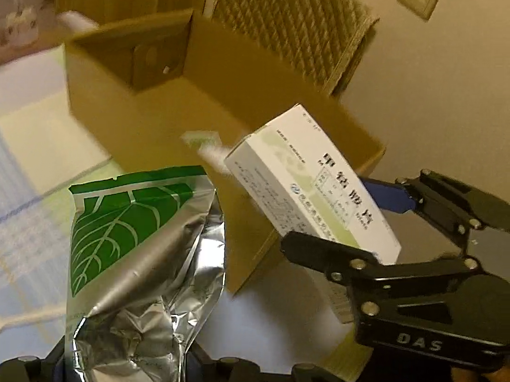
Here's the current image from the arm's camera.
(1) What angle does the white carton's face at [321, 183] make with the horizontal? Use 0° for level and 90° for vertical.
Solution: 16 deg
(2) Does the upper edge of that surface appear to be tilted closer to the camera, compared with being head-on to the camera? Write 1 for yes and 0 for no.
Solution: 0
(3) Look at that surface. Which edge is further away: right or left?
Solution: Right
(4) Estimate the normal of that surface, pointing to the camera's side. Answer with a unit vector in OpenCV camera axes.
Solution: [0.54, -0.41, -0.73]
